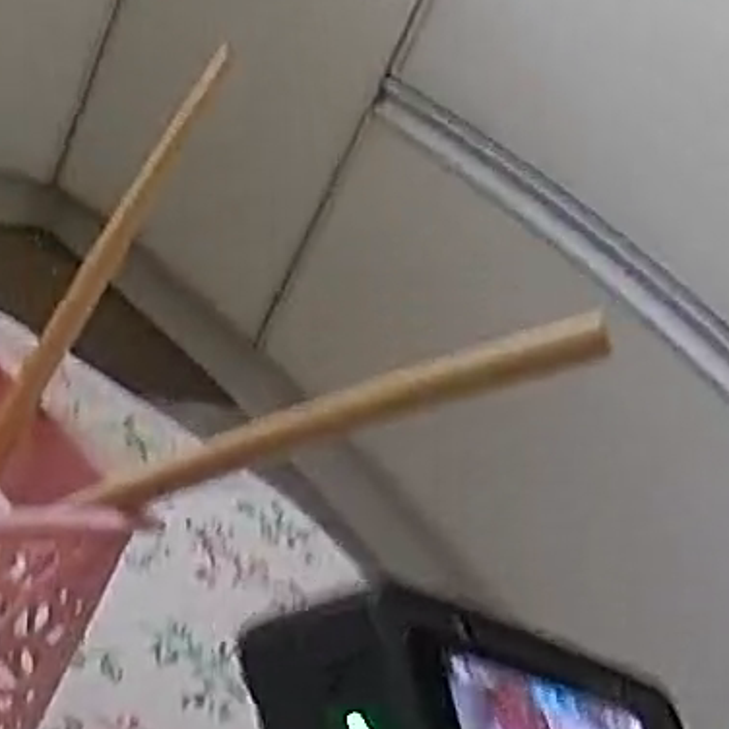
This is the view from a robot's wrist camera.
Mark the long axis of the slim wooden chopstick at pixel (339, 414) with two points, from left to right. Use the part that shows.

(69, 516) and (609, 331)

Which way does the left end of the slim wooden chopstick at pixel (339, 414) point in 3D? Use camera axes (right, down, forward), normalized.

(-0.90, 0.37, 0.25)

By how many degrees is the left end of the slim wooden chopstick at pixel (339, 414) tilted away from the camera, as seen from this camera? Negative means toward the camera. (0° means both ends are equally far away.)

17

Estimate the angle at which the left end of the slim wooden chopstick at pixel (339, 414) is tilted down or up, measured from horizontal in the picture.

19° down

